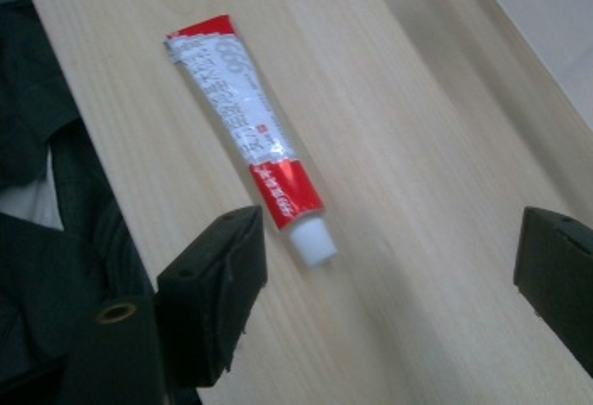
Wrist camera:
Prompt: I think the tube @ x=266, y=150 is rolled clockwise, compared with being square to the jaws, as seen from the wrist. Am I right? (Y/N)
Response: N

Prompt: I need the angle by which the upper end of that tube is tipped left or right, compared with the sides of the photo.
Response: Left by 27 degrees

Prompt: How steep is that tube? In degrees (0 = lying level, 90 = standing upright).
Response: 5 degrees

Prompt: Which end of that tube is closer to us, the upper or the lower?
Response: The lower end

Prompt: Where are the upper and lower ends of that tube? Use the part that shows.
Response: x=201, y=20 and x=323, y=262

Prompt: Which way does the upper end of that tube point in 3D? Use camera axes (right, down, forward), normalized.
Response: (-0.43, -0.85, 0.30)

